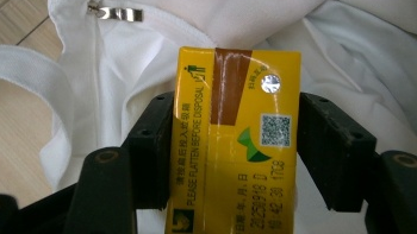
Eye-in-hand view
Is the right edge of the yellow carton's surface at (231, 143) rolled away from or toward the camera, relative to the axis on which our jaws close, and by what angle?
3° toward
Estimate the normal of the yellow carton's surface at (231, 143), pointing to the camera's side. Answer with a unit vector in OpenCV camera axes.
x=-0.07, y=0.00, z=-1.00
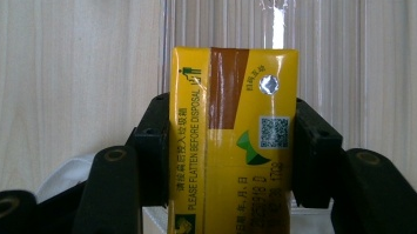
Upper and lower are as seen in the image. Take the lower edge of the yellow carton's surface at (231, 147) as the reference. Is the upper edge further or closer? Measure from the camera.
Closer
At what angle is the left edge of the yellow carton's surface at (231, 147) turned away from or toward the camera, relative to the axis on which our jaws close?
0°
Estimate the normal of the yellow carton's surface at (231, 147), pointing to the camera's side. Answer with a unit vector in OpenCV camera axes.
x=0.03, y=0.08, z=-1.00
